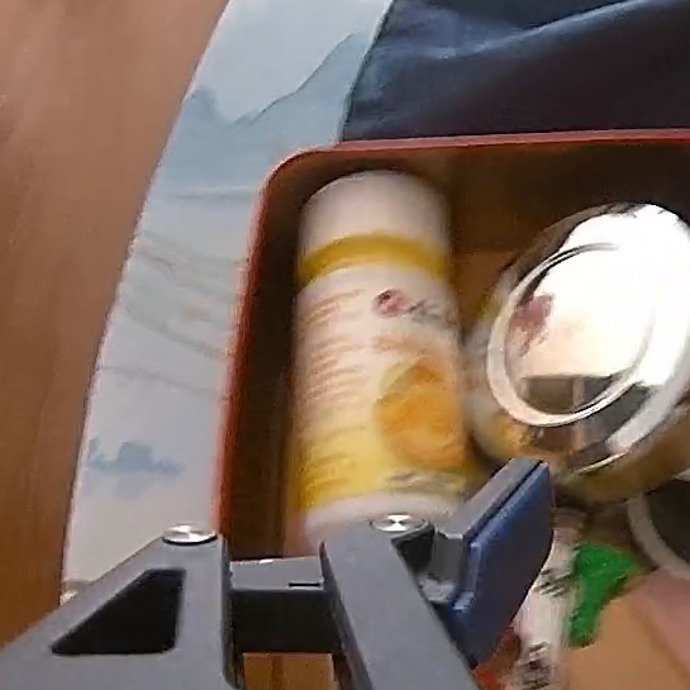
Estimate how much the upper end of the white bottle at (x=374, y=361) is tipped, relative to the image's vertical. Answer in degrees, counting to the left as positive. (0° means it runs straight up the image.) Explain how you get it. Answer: Ends: upper (x=379, y=169); lower (x=379, y=552)
Result: 0
